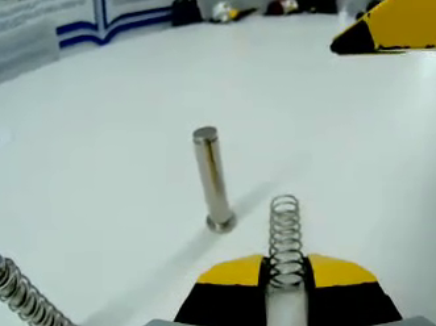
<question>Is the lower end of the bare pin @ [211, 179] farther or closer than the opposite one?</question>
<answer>farther</answer>
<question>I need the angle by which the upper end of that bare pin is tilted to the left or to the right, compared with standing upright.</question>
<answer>0°</answer>
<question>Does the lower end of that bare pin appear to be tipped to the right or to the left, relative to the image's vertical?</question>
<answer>to the right</answer>
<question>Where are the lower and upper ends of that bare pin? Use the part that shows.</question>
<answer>[222, 231] and [202, 126]</answer>
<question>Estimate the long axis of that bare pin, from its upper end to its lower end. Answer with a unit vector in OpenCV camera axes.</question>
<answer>x=0.13, y=0.81, z=0.57</answer>
